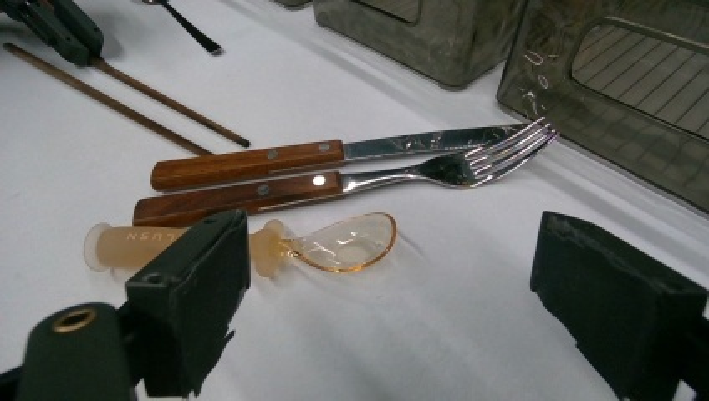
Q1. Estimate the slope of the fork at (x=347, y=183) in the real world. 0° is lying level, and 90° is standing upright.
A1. 3°.

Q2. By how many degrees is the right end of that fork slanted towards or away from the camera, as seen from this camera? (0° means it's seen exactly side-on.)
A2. 7° away.

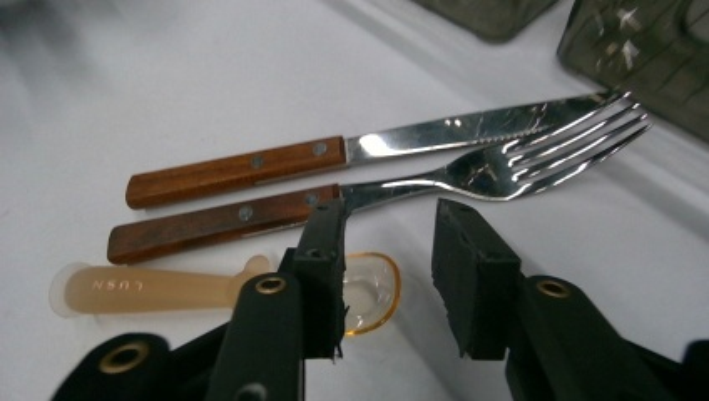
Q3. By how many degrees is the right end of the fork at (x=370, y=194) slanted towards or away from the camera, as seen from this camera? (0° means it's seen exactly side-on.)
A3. 3° towards.

